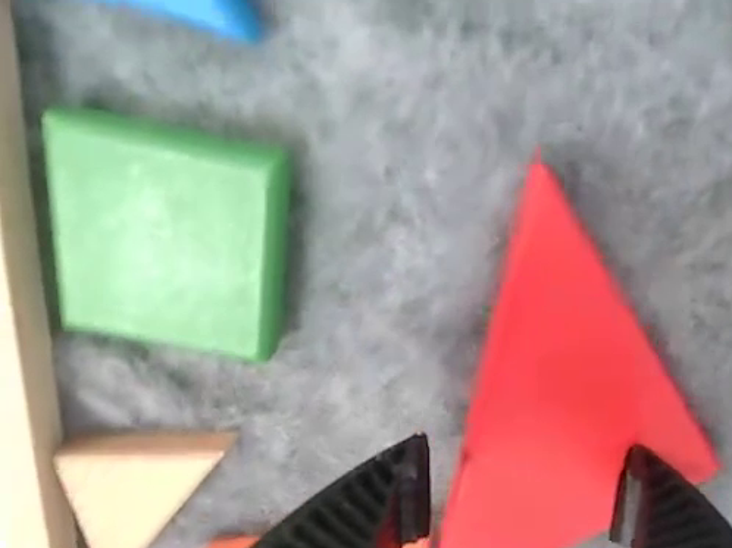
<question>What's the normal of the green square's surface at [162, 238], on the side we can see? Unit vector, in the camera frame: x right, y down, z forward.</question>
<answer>x=-0.14, y=0.43, z=-0.89</answer>
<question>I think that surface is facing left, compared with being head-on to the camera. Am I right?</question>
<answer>Yes</answer>
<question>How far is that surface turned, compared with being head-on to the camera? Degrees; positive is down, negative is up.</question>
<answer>25</answer>
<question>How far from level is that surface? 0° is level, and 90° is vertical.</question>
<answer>4°</answer>
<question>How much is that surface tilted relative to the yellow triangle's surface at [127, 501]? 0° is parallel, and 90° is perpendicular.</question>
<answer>8°</answer>
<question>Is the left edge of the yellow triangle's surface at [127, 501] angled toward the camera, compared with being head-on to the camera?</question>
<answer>No</answer>
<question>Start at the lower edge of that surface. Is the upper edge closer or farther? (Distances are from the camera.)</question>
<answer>Closer</answer>
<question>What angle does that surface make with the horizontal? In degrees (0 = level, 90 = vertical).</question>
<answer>5°</answer>
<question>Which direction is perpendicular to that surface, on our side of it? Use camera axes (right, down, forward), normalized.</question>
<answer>x=-0.22, y=0.31, z=-0.92</answer>
